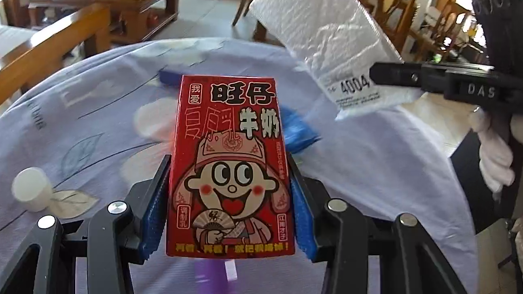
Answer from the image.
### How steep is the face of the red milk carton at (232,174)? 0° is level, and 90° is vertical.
18°

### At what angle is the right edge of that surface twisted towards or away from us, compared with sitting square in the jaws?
0°

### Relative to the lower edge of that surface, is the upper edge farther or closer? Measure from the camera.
Farther

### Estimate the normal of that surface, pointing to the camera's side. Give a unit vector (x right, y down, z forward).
(0.14, -0.43, -0.89)

